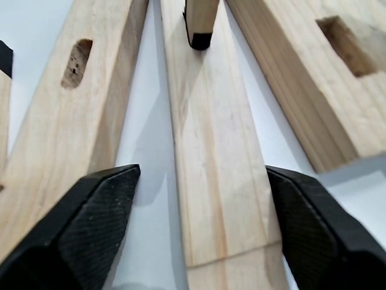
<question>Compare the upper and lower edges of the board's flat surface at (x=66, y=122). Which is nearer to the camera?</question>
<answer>Lower.</answer>
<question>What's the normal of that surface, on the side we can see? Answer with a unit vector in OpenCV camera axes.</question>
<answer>x=-0.06, y=-0.40, z=-0.91</answer>
